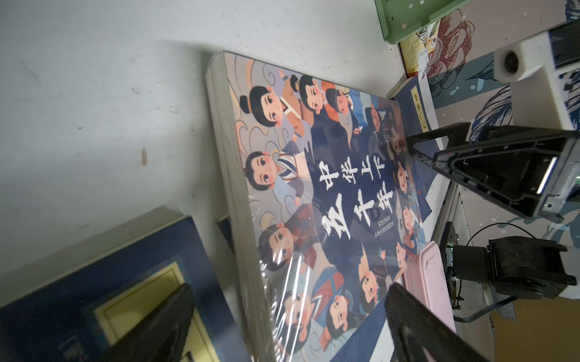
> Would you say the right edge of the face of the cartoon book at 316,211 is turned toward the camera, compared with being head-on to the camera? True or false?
False
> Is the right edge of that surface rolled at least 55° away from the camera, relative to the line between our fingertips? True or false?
False
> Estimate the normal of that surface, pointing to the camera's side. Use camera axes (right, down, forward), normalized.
x=0.65, y=-0.14, z=-0.75
